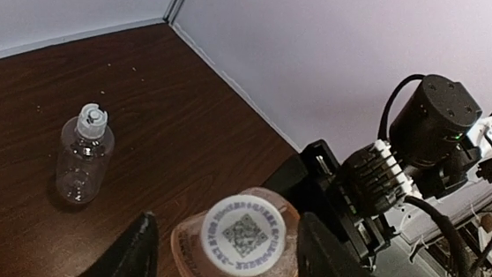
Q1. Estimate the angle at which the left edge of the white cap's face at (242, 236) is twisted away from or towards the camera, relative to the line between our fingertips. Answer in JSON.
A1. {"direction": "towards", "degrees": 3}

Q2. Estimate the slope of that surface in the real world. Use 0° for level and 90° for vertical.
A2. 31°

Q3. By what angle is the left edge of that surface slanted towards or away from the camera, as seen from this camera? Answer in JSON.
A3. {"direction": "towards", "degrees": 5}

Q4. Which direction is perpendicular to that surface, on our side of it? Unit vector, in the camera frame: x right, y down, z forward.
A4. (0.10, -0.37, -0.92)

